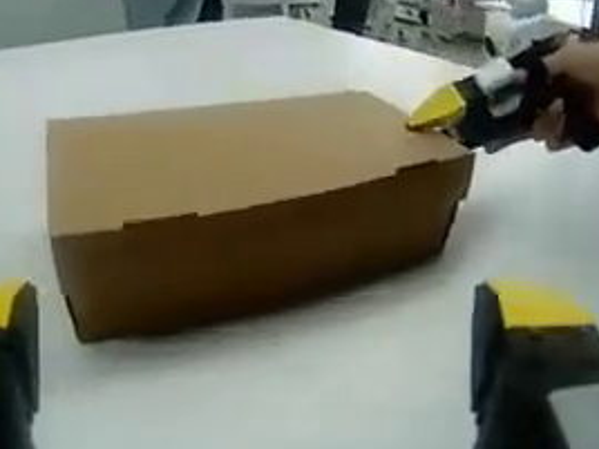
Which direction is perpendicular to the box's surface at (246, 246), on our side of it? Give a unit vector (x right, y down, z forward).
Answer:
x=0.45, y=0.59, z=-0.67
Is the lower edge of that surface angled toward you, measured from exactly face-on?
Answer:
No
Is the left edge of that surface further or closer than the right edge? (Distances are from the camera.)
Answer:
Closer
